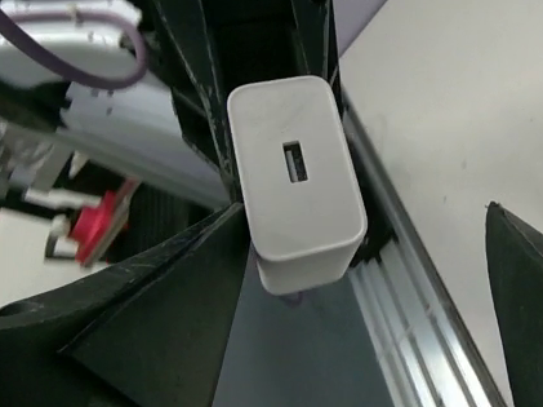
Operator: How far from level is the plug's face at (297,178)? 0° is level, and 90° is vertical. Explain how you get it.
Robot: Normal (right, down, forward): [-0.03, -0.31, -0.95]
Up: [-0.82, -0.37, -0.45]
Result: 56°
